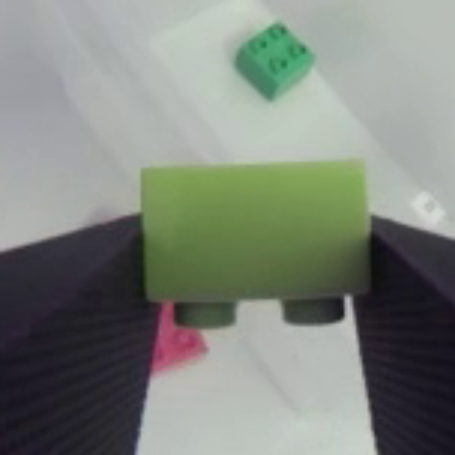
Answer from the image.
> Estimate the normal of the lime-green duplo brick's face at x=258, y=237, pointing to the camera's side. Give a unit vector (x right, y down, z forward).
(-0.07, 0.16, -0.98)
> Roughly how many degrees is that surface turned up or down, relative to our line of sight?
10 degrees down.
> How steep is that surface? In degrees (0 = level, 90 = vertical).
32 degrees.
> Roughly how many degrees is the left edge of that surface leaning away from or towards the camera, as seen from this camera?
2 degrees away.
